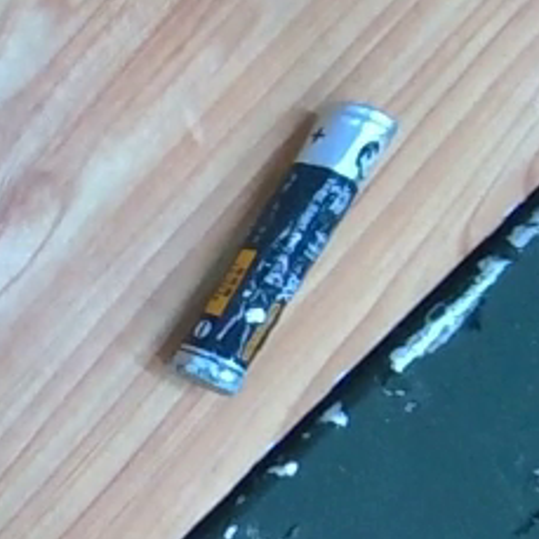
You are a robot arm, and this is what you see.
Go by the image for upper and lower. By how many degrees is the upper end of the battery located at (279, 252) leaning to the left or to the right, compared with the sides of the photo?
32° to the right
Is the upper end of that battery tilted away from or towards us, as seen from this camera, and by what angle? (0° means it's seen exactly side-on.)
14° away from us
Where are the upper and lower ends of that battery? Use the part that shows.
(370, 106) and (197, 381)
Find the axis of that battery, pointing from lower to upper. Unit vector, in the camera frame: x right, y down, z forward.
x=0.45, y=-0.87, z=0.22
